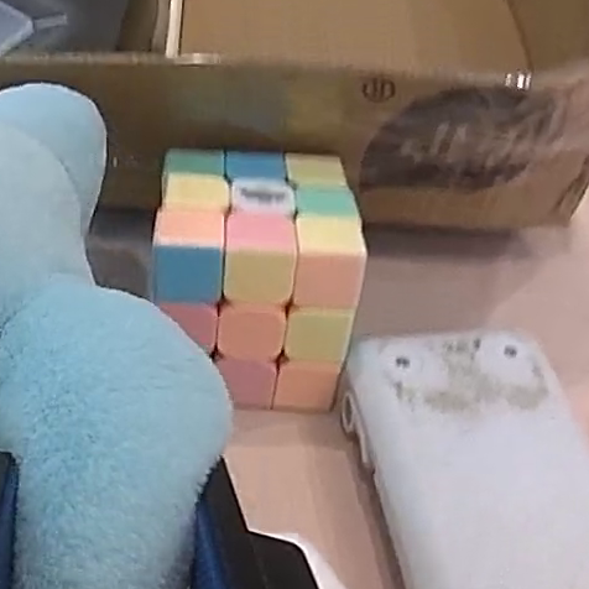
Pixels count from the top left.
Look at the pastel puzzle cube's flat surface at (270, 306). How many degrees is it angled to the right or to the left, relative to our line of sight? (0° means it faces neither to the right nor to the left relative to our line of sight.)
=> Right by 3°
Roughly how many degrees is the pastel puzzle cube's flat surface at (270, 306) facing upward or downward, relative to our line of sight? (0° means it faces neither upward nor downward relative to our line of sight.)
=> Down by 34°
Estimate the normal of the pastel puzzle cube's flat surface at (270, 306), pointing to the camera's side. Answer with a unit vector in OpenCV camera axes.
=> (0.07, 0.55, -0.83)
